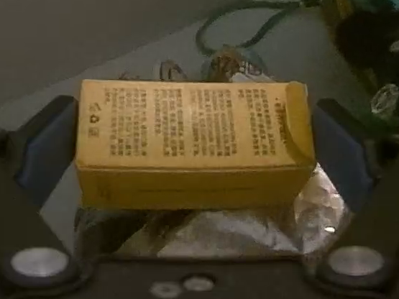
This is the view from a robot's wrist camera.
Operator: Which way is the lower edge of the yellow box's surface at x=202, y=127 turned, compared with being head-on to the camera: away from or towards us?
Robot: towards us
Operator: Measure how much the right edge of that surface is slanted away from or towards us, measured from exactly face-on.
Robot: away from us by 1 deg
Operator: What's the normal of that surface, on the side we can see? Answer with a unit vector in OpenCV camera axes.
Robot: x=0.01, y=-0.47, z=-0.88
